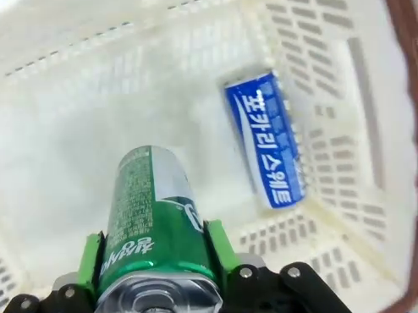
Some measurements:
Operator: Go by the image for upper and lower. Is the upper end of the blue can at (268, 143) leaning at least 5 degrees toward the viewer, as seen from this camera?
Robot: Yes.
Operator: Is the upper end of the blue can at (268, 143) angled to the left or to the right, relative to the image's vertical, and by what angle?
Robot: To the left by 16 degrees.
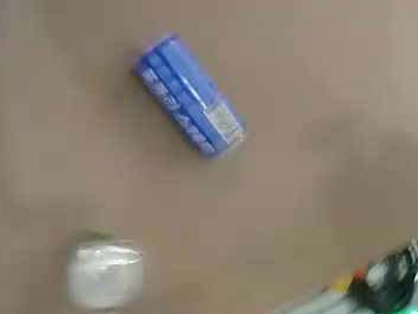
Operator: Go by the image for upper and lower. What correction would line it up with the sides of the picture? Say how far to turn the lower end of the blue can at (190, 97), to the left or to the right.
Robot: Turn it to the left by 39 degrees.
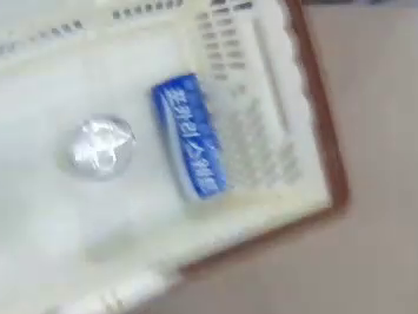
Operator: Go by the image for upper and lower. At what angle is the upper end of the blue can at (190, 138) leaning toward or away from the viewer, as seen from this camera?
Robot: Away from the viewer by 6 degrees.
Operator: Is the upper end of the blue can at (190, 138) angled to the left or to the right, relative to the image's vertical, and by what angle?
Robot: To the left by 15 degrees.
